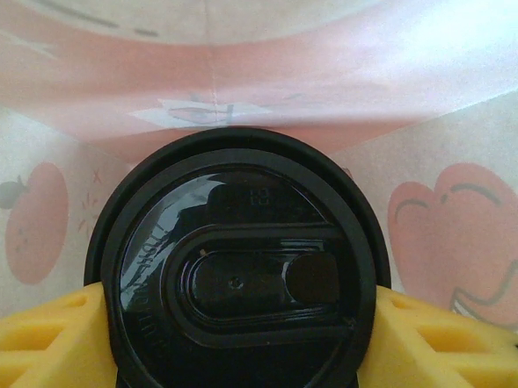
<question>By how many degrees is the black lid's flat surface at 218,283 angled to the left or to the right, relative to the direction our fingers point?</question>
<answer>1° to the left</answer>
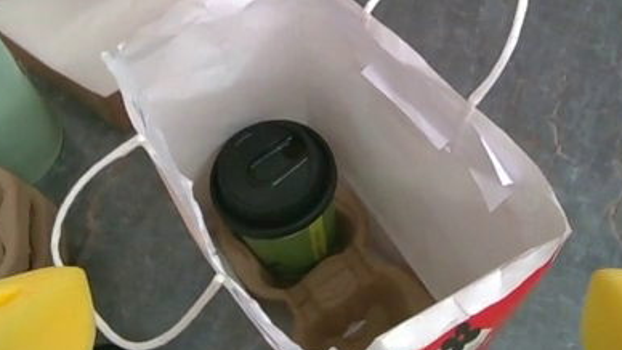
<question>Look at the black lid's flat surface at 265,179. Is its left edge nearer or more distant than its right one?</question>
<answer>more distant</answer>
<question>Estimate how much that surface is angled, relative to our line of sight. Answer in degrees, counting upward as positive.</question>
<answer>29</answer>
